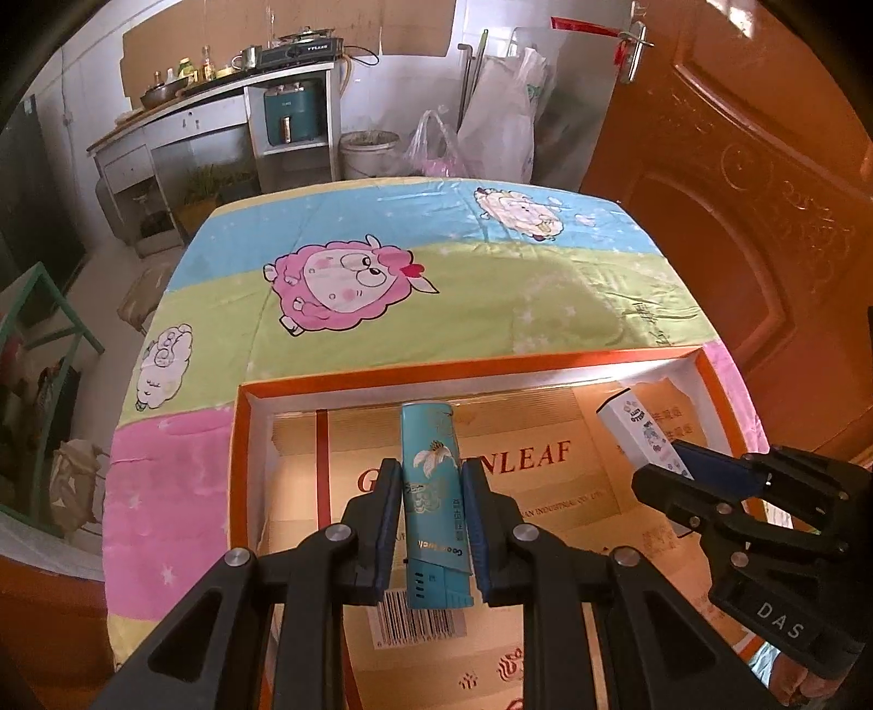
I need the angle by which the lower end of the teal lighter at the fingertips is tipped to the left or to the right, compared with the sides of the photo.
Right by 5 deg.
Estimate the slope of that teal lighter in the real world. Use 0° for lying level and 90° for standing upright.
3 deg.
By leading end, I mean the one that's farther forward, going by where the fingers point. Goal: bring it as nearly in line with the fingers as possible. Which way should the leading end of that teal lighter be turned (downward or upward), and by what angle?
Turn it down by 39 deg.
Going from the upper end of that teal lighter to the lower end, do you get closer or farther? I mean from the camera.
Closer.
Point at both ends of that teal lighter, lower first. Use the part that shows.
[442, 609] and [425, 401]
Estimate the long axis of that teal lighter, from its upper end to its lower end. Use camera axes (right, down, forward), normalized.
[0.08, 0.77, -0.64]
